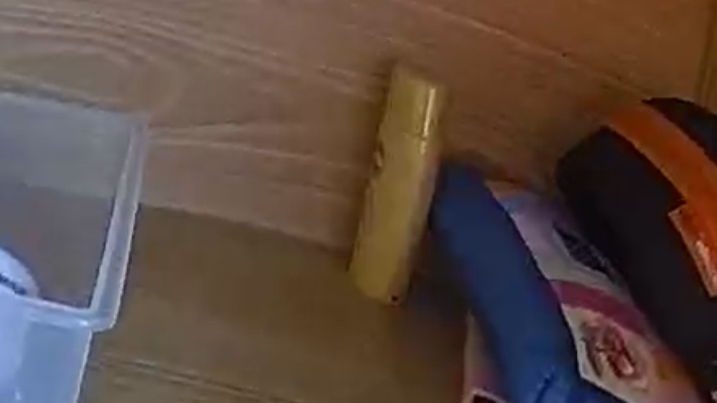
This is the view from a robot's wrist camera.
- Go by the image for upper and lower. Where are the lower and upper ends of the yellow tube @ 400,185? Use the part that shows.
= 372,299 and 422,70
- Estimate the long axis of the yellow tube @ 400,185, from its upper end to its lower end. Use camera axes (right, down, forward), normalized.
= [-0.26, 0.92, 0.31]
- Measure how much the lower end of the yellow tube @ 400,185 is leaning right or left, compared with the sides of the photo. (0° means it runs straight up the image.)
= 12° left
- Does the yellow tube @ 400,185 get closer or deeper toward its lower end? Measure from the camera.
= Deeper
